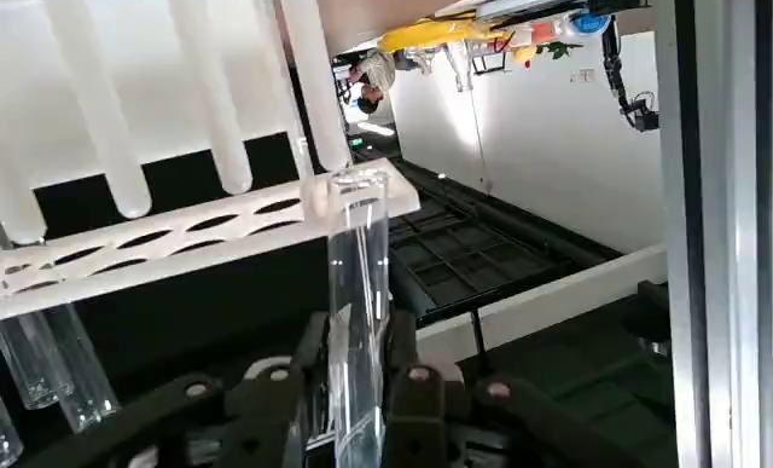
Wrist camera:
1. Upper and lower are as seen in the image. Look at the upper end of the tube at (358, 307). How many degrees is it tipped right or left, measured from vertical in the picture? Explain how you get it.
Ends: upper (363, 168); lower (353, 467)
Result: 2 deg right
